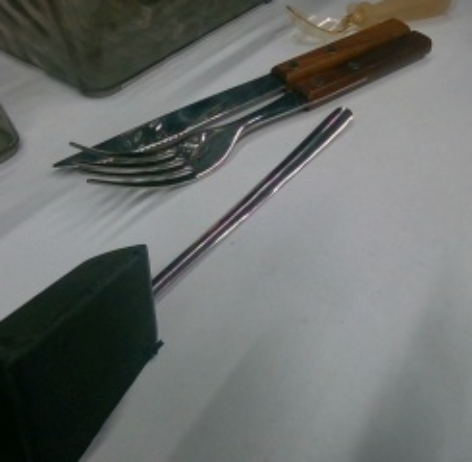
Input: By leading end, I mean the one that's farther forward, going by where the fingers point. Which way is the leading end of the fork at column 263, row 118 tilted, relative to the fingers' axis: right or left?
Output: right
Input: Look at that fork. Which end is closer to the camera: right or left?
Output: left
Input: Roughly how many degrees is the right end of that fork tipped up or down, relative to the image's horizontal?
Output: 27 degrees up
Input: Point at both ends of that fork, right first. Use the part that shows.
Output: column 428, row 35 and column 99, row 202
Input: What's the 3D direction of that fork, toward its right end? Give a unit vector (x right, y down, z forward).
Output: x=0.80, y=-0.52, z=0.29
